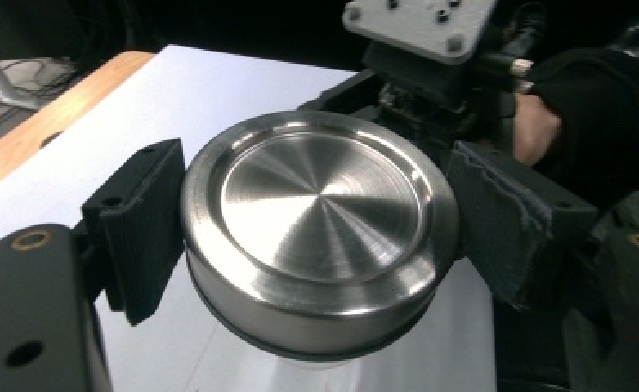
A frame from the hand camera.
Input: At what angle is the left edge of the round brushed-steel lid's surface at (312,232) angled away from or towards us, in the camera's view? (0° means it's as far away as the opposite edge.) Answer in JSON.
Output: {"direction": "towards", "degrees": 8}
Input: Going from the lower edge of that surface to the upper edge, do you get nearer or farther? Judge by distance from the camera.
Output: farther
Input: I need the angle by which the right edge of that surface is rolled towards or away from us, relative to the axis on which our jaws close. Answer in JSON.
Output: {"direction": "away", "degrees": 4}
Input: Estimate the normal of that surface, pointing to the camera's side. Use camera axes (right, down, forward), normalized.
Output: [0.12, -0.64, -0.76]
